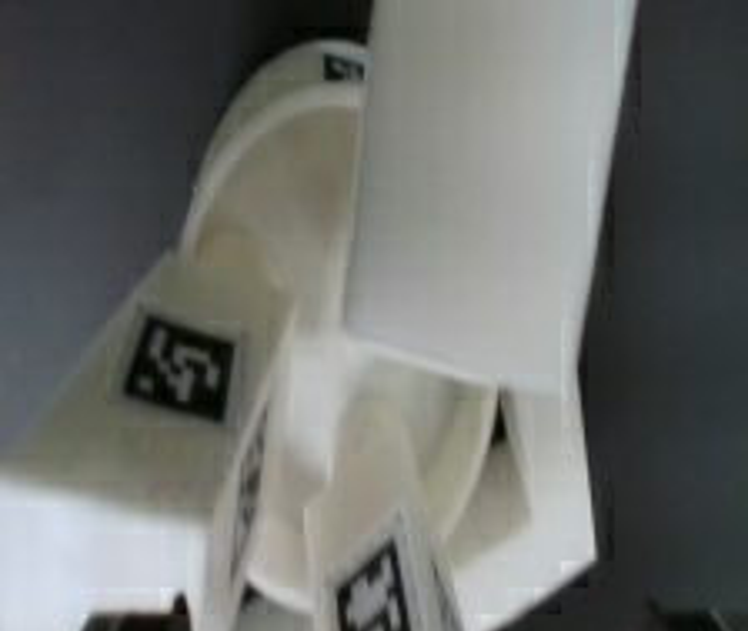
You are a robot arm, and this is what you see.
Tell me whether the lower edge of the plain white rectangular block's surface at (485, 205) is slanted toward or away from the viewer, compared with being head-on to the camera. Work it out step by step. Normal (right, down, forward): x=0.02, y=0.29, z=-0.96
Result: away
